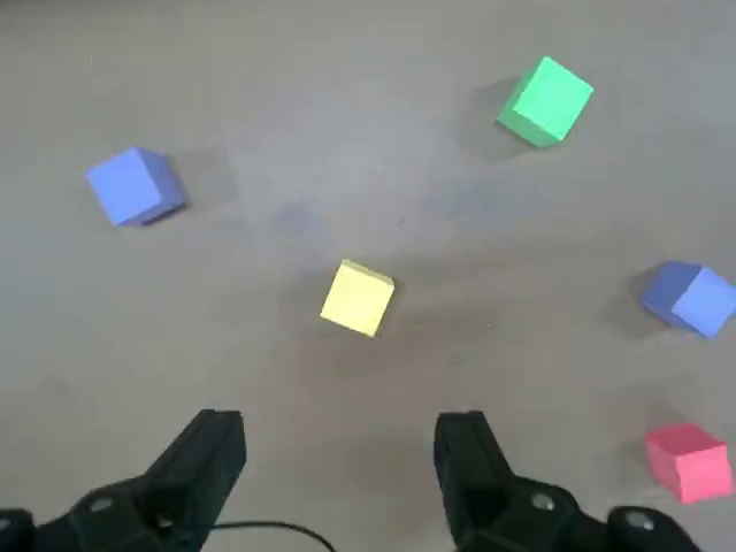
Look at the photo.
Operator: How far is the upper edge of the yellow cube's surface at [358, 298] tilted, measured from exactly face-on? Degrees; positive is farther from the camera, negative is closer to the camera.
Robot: -12
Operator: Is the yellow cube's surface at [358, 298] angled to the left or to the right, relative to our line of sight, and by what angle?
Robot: 1 degree to the right.
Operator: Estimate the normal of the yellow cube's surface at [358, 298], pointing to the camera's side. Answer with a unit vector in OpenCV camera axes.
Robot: (0.03, 0.16, -0.99)
